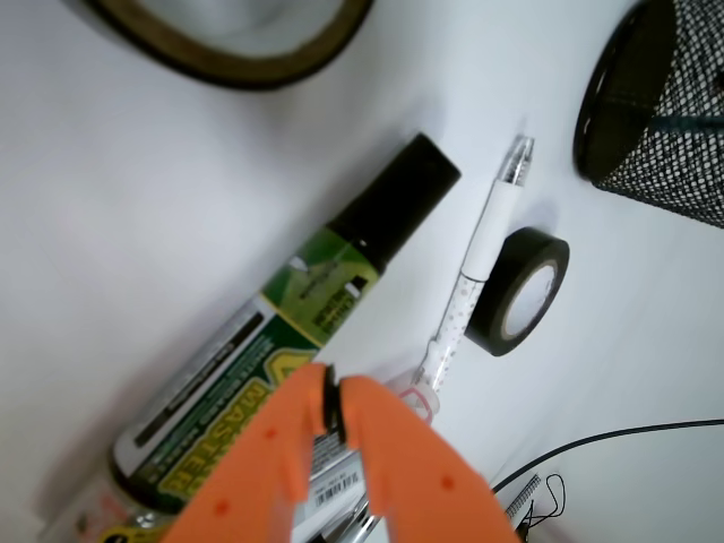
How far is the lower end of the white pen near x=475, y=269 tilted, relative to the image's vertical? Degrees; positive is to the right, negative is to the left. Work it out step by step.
Ends: lower x=426, y=389; upper x=529, y=137
Result: -22
